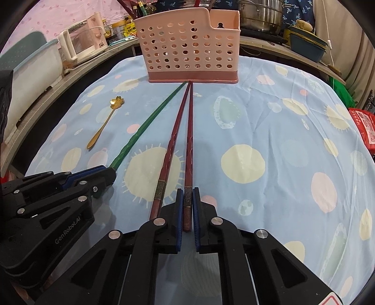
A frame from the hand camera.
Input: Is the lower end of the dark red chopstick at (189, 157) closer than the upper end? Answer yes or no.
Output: yes
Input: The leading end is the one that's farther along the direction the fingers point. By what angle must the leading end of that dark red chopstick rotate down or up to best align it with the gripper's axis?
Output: turn it 40 deg down
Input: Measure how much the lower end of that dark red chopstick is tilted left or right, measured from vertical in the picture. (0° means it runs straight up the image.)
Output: 2 deg left
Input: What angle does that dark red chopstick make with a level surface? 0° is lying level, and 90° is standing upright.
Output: 1 deg
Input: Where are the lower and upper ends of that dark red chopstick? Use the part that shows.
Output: (186, 231) and (191, 82)
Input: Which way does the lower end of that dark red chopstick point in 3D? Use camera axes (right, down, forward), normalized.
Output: (-0.03, 0.80, -0.60)
